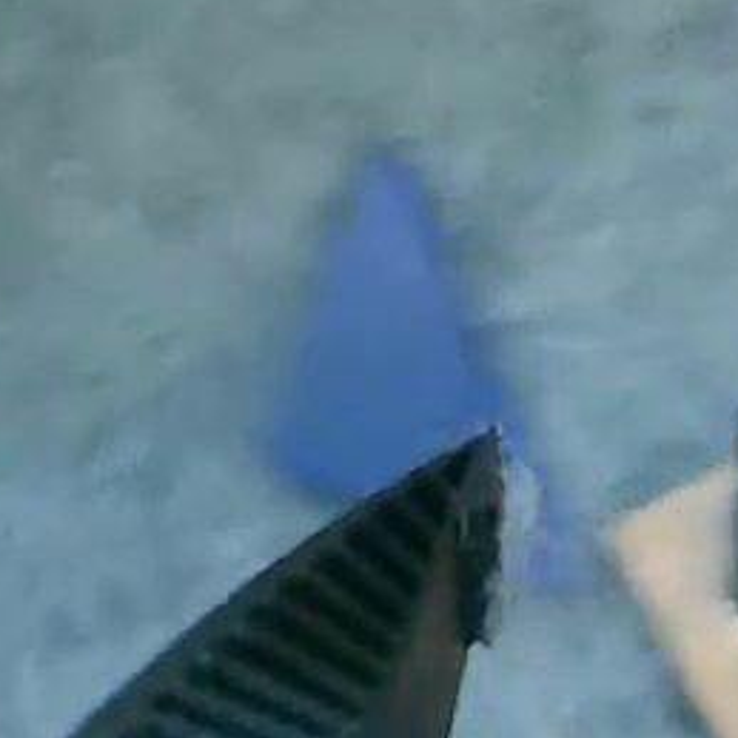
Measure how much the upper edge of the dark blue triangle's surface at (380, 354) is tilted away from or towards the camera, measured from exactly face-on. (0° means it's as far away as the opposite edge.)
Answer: 1° away
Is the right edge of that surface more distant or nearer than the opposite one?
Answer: nearer
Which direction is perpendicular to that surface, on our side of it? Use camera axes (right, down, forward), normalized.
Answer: [-0.25, -0.01, -0.97]
